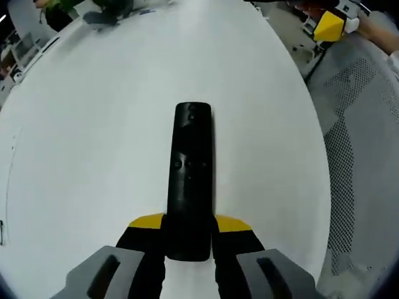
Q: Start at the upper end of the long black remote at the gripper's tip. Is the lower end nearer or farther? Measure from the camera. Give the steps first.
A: Ends: lower (186, 261); upper (195, 102)
Axis, upper to lower (right, down, forward): (-0.03, 0.94, -0.34)
Result: Nearer
